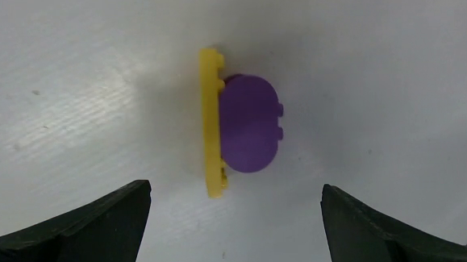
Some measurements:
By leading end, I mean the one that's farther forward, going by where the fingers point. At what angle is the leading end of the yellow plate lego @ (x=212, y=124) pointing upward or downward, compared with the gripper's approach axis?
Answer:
up by 56 degrees
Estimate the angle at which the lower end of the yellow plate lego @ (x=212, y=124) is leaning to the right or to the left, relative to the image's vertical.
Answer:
right by 2 degrees
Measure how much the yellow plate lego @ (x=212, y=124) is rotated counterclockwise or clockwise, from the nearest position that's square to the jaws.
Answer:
CCW by 1 degree
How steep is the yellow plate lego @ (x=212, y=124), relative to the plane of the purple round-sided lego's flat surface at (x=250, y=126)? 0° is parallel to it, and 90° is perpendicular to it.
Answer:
1 degree
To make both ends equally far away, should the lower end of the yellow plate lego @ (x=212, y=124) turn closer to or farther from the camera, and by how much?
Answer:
turn it closer to the camera by 11 degrees
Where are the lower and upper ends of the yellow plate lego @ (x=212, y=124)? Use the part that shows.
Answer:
(x=215, y=197) and (x=208, y=48)
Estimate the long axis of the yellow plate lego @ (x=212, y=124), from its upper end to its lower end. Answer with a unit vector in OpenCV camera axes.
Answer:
[0.02, 0.98, 0.20]
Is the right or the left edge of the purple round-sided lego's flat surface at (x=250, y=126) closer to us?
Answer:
left
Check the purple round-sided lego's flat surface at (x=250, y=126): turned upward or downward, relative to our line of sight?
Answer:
down
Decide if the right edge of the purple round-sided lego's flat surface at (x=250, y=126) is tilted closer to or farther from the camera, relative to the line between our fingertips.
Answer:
farther
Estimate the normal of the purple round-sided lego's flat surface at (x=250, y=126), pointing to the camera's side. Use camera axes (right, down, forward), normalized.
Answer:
[0.13, 0.21, -0.97]
